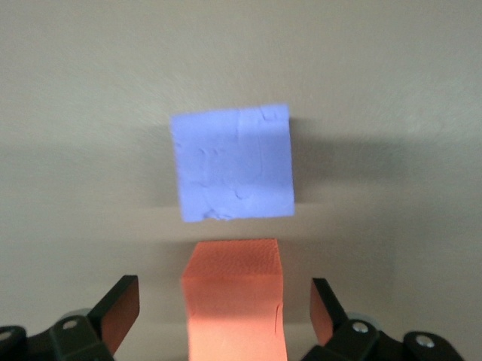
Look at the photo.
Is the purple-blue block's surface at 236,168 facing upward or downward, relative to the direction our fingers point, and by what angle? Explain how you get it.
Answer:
Normal (right, down, forward): (0.04, 0.10, -0.99)
Fingers: (0.01, -0.08, 1.00)
Result: 1 deg down
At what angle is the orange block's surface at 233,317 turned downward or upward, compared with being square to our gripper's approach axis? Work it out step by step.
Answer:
Normal (right, down, forward): (-0.01, 0.17, -0.98)
Fingers: (0.01, -0.08, 1.00)
Result: 6 deg down
